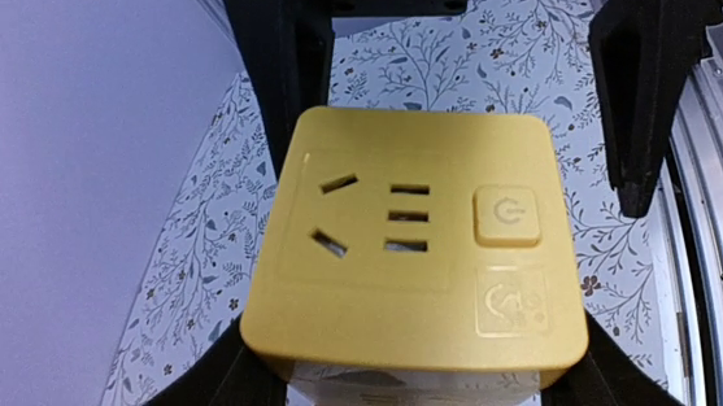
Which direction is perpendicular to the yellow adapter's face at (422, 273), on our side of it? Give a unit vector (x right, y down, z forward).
x=-0.09, y=-0.54, z=-0.84

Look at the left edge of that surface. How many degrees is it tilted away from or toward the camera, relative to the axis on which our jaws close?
0°

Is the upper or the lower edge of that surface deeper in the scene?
the upper edge

